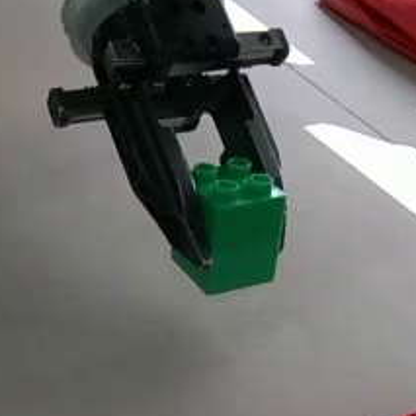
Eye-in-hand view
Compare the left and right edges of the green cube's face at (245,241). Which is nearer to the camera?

Left

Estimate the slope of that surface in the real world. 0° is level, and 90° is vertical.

83 degrees

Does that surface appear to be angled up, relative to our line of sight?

No

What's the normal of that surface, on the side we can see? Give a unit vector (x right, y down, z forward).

[0.42, 0.44, -0.80]

